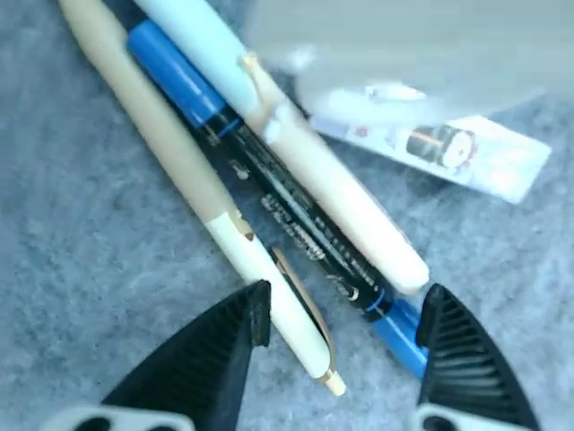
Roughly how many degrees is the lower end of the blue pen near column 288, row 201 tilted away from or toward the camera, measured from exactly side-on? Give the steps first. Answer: Ends: lower column 435, row 364; upper column 133, row 29
Axis, upper to lower (right, down, forward): x=0.65, y=0.71, z=0.28
Result: away by 20 degrees
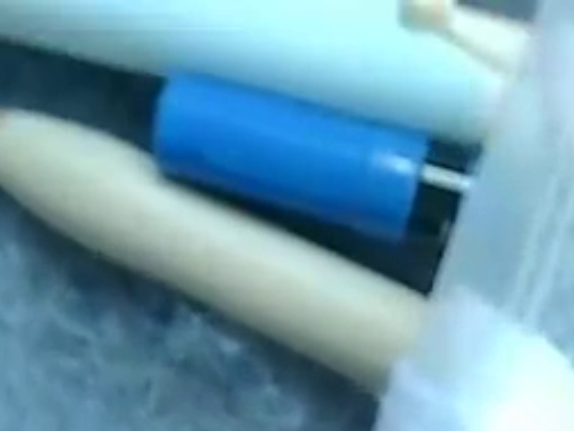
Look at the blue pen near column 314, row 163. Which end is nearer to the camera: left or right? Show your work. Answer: Ends: right column 463, row 204; left column 155, row 118
Axis, left to right (right, down, forward): x=0.94, y=0.23, z=-0.26
Result: right
